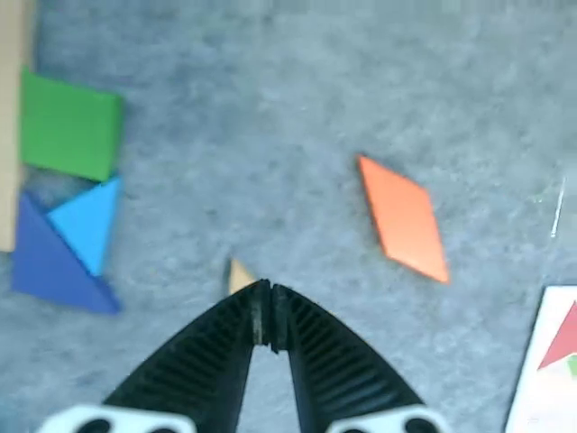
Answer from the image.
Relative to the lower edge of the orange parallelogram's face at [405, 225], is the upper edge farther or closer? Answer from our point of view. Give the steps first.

Normal (right, down, forward): [0.04, 0.28, -0.96]
Result: closer

